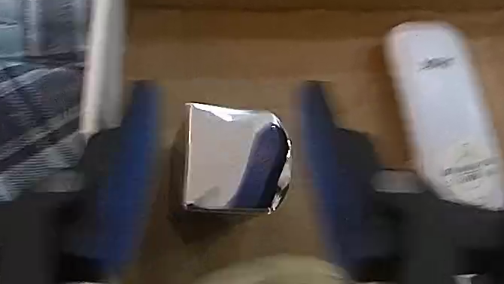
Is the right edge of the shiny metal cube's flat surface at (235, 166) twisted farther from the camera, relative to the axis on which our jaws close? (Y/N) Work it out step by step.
Normal (right, down, forward): [0.20, -0.07, -0.98]
Line between the fingertips: [1.00, -0.01, 0.06]
Result: Y
